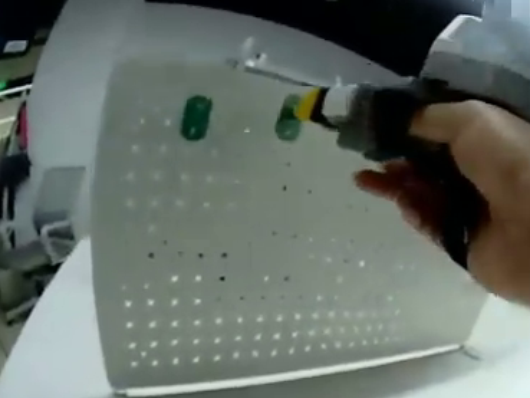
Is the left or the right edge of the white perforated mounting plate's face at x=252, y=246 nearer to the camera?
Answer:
the left edge
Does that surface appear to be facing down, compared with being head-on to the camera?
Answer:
yes
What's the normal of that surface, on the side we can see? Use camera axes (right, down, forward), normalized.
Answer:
(0.32, 0.15, -0.93)
